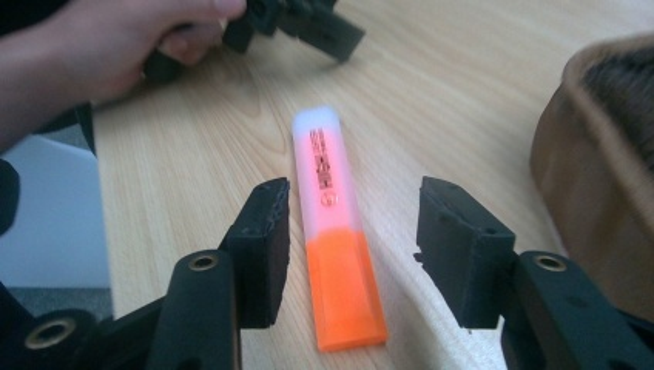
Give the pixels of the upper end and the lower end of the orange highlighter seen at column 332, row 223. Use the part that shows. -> column 311, row 109 and column 355, row 347
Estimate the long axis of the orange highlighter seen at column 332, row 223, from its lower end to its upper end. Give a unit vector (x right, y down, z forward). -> [-0.15, -0.78, 0.60]
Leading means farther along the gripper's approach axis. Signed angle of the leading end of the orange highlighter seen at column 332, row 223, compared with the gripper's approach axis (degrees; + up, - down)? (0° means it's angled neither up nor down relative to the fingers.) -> 34
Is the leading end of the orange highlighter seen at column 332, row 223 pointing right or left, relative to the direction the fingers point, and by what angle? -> 10° left.
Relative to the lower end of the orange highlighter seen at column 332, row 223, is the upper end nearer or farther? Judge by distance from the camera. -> Farther.
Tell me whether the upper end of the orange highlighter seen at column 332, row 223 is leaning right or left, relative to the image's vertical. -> Left.
